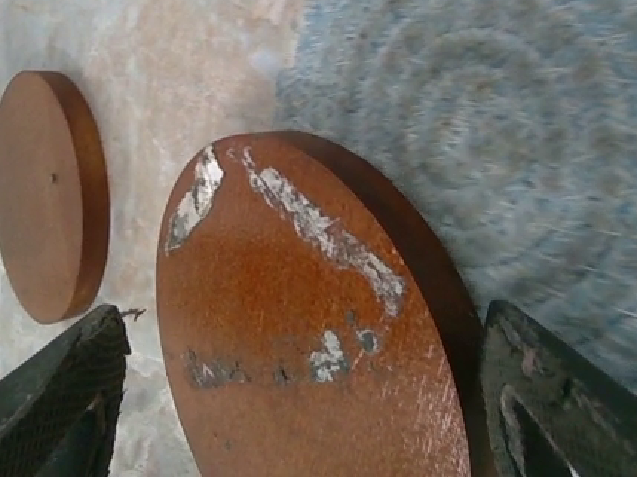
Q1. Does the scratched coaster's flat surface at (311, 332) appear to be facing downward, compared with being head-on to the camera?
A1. Yes.

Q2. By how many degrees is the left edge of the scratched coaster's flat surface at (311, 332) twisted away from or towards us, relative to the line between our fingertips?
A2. Away by 48 deg.

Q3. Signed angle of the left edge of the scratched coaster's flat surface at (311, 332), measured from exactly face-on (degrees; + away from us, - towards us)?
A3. 49

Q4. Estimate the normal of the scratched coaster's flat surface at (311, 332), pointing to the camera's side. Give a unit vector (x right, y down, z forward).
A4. (-0.73, 0.14, -0.67)

